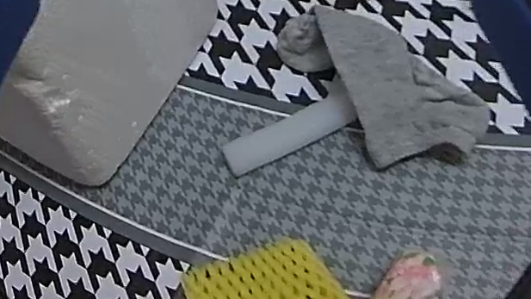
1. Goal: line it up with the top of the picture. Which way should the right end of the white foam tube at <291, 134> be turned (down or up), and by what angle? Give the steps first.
Ends: right <353, 101>; left <227, 163>
Result: turn it 26° down
